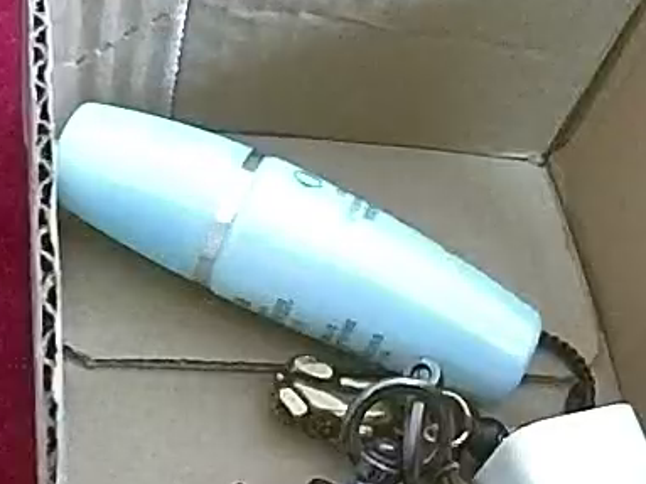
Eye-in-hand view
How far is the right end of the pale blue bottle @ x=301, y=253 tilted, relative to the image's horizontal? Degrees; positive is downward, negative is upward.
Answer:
26
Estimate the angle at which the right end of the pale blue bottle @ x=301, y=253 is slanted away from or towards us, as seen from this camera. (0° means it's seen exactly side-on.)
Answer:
Away by 3 degrees
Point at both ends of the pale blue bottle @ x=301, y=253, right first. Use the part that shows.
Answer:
x=538, y=378 and x=56, y=143
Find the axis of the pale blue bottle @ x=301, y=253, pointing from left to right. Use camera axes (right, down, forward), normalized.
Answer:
[0.90, 0.43, 0.06]
